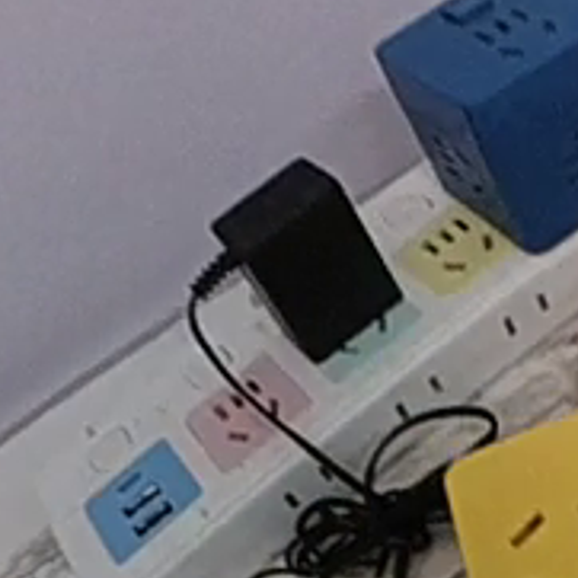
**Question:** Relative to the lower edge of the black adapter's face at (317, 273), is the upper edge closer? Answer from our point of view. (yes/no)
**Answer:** Yes.

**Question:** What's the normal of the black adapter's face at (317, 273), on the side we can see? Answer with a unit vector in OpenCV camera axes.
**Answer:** x=0.38, y=0.42, z=-0.82

